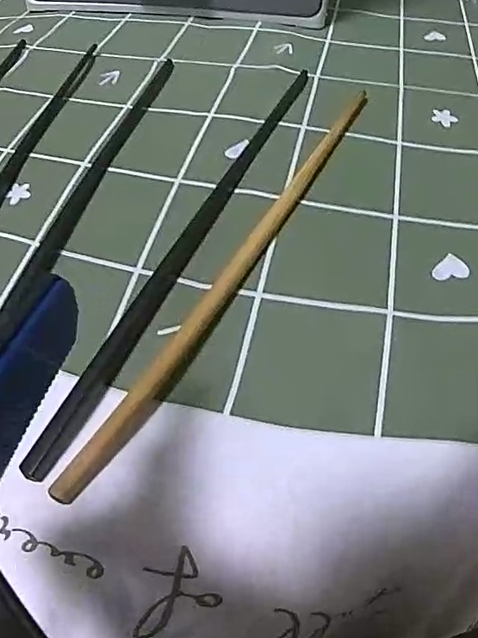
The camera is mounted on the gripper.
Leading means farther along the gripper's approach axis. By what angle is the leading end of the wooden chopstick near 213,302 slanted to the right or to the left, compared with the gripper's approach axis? 29 deg to the right
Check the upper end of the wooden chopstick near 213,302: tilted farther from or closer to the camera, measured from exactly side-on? farther from the camera
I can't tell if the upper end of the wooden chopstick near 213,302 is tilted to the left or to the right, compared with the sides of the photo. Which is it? to the right
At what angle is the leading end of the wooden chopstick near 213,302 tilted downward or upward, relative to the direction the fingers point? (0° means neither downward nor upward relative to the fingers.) 23 deg upward
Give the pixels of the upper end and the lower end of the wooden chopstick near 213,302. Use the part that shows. 365,92 and 60,503
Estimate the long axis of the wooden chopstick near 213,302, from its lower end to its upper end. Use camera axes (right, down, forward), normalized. [0.51, -0.75, 0.43]
